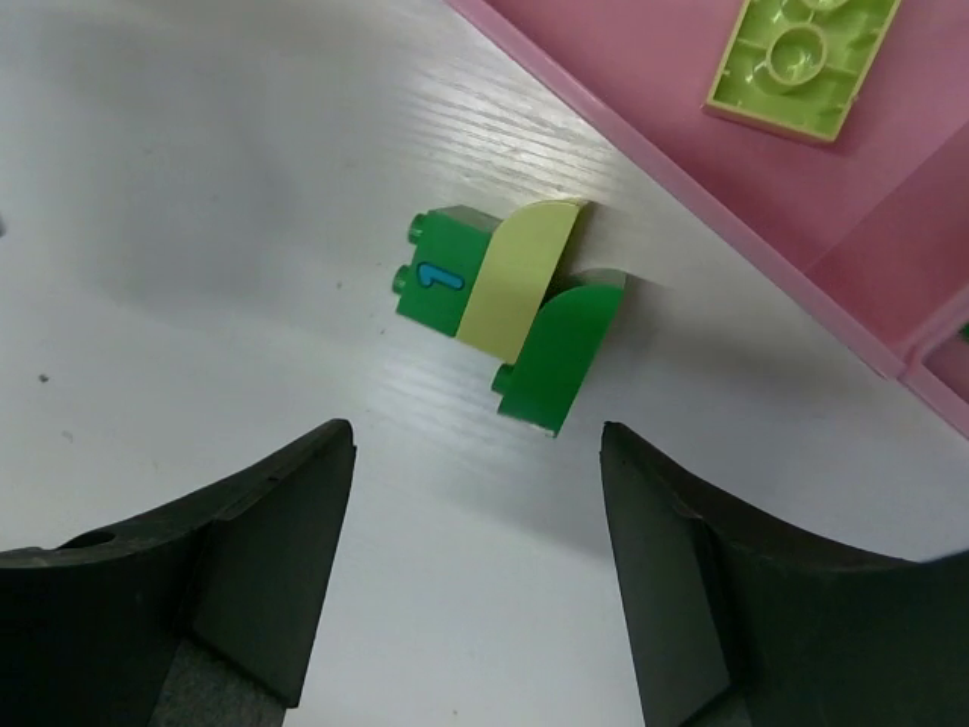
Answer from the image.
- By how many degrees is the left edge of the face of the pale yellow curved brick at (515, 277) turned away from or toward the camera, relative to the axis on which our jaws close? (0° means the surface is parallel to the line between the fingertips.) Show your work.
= Normal (right, down, forward): (-0.25, 0.28, -0.93)
Line between the fingertips: (1.00, 0.00, -0.03)
Result: away from the camera by 13°
